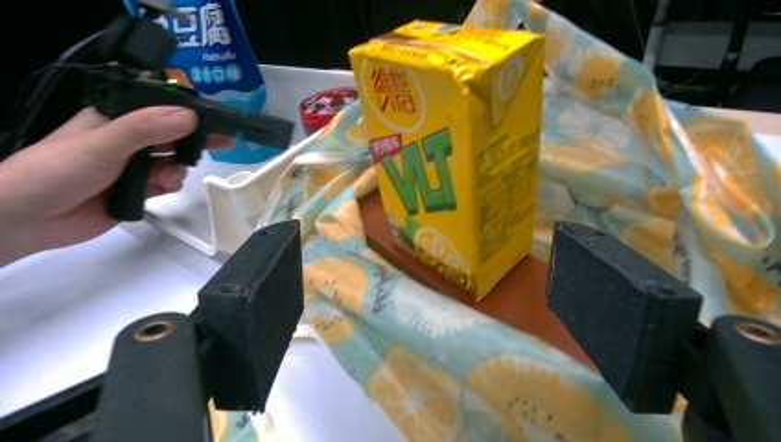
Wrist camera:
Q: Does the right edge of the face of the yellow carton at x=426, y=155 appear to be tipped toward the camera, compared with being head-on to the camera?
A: yes
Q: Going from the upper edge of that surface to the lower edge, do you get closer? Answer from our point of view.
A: no
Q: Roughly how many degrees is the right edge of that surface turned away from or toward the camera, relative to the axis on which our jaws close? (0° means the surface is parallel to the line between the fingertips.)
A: toward by 50 deg
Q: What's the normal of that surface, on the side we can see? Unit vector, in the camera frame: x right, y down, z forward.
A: x=-0.76, y=0.48, z=-0.44
